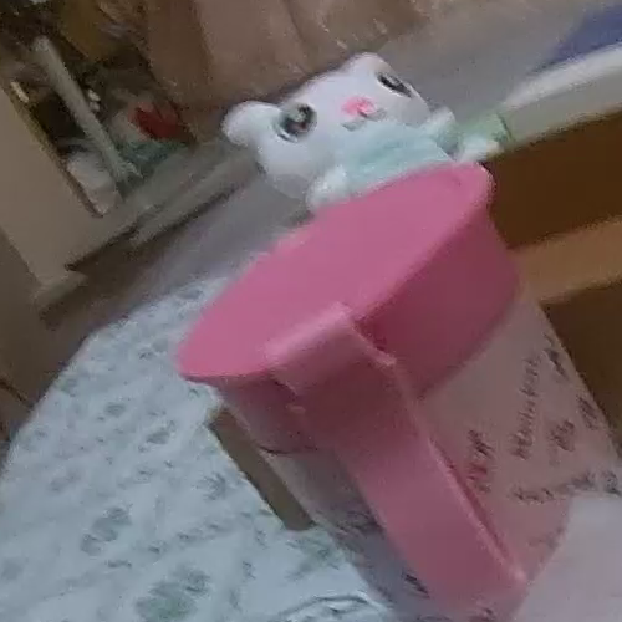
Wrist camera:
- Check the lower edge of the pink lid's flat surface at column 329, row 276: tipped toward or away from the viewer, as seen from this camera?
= toward
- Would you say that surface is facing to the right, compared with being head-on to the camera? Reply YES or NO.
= NO
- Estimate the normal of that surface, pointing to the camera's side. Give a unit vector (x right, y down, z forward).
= x=-0.54, y=-0.78, z=-0.32
